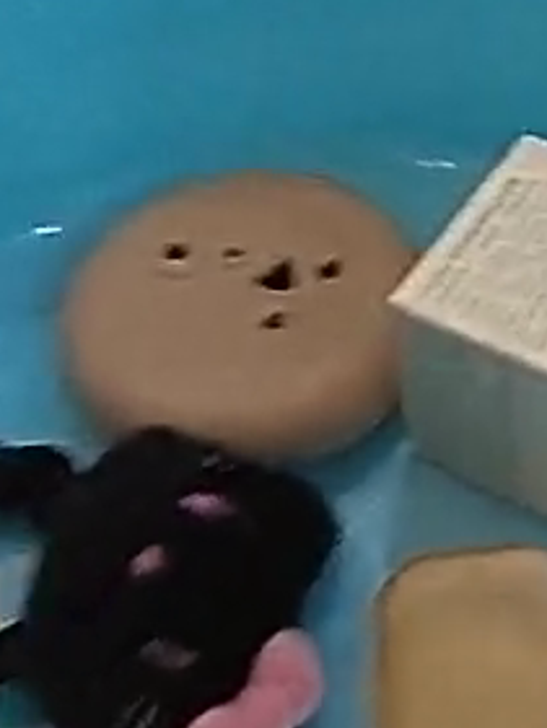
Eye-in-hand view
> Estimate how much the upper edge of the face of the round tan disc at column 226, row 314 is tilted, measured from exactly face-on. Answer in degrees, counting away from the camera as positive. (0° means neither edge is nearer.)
39
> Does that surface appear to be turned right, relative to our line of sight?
no
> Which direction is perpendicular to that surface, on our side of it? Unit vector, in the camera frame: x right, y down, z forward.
(-0.15, -0.60, -0.79)
